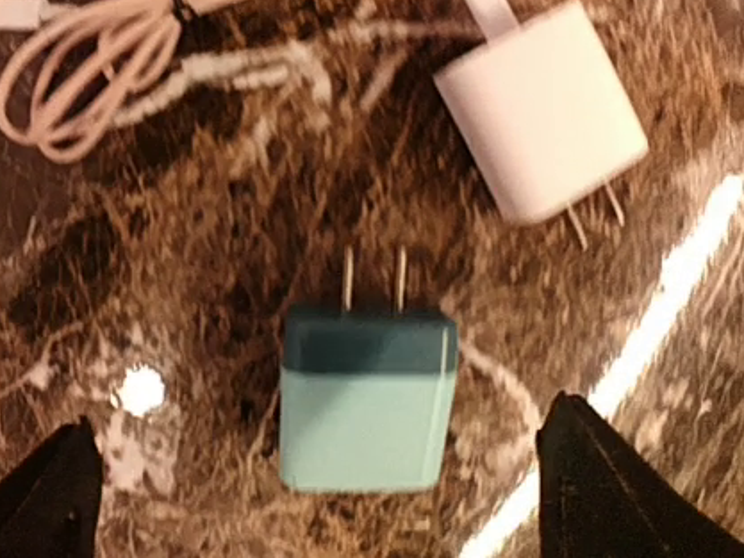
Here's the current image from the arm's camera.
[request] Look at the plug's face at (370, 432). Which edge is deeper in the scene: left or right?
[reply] right
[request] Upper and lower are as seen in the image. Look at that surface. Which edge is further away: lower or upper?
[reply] lower
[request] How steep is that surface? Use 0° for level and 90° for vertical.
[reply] 9°
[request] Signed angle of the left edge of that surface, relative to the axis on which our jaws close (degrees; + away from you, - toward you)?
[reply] -7
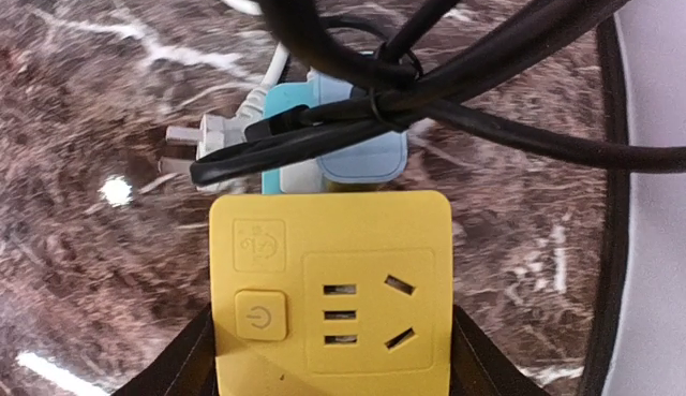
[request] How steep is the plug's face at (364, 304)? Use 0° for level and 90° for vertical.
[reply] 2°
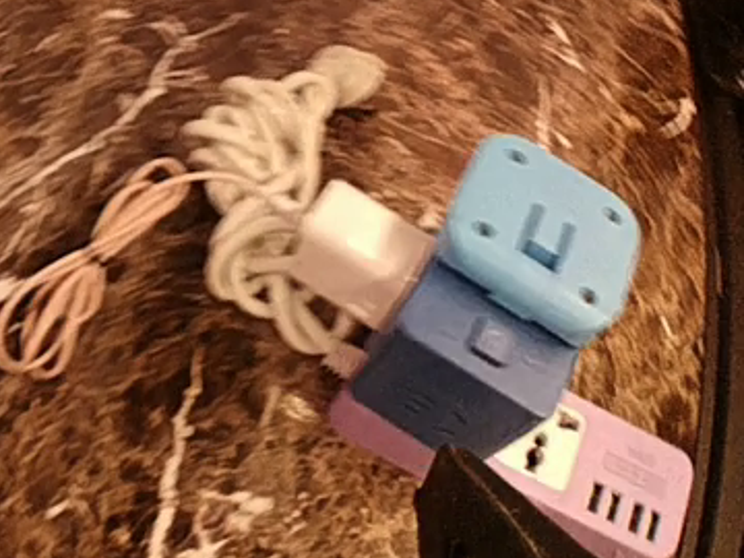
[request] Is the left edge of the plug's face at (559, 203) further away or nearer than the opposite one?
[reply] nearer
